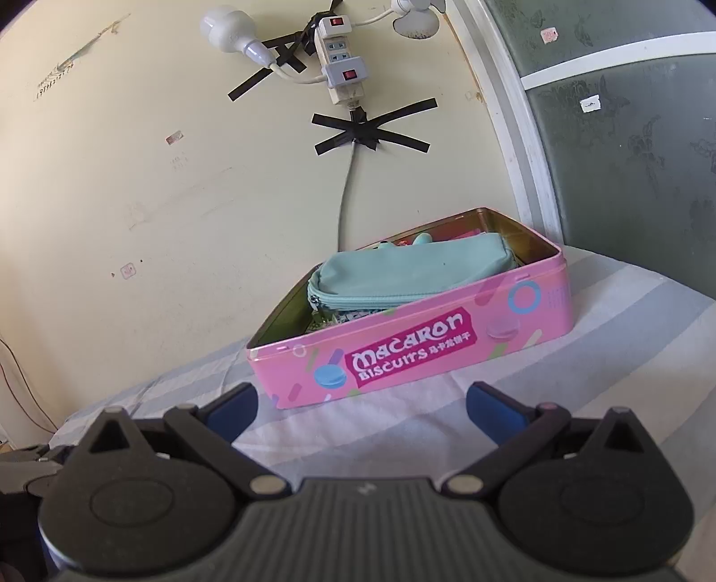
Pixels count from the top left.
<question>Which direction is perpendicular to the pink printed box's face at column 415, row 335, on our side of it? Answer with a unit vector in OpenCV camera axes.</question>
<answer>[-0.12, 0.36, -0.92]</answer>
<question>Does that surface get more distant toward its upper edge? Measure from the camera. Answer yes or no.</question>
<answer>no</answer>
